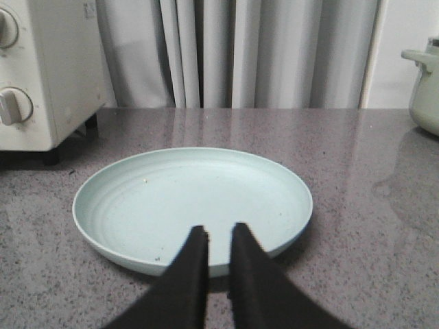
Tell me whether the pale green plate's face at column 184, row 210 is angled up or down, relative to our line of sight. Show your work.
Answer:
Normal (right, down, forward): (0.02, -0.90, -0.43)
Result: up
